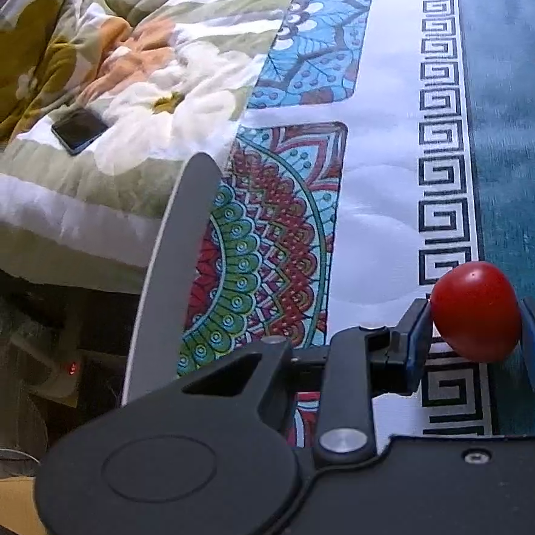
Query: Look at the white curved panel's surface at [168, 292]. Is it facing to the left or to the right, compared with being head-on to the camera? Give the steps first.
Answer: Normal (right, down, forward): (0.91, -0.01, -0.41)
Result: right
